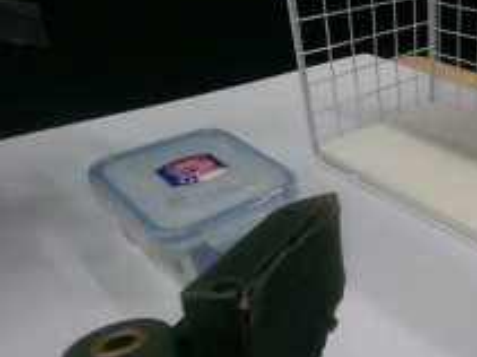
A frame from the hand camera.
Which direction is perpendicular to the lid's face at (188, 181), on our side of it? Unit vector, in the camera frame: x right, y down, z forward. (-0.21, -0.85, -0.49)
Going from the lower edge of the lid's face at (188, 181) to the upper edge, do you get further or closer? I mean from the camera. Further
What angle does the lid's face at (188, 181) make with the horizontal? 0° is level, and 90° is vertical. 1 deg
